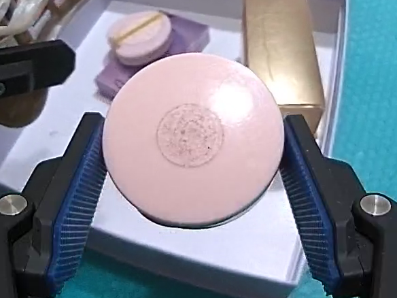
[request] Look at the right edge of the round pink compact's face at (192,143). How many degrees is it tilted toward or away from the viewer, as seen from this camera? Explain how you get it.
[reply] Normal (right, down, forward): (-0.07, -0.24, -0.97)
Result: 5° toward the viewer
